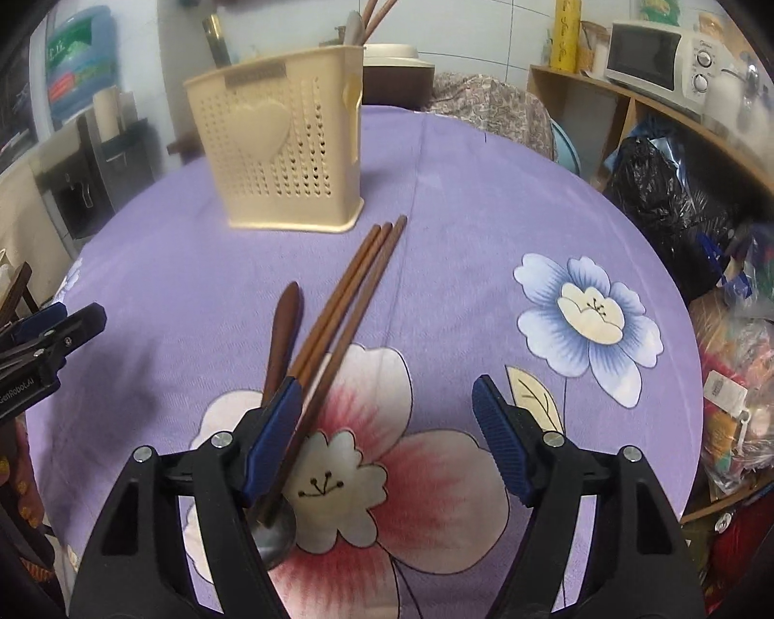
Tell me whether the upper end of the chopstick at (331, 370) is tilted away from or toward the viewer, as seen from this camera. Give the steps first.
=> Ends: upper (406, 216); lower (262, 523)
Axis, lower to upper (right, down, forward): (0.30, -0.74, 0.61)
Result: away
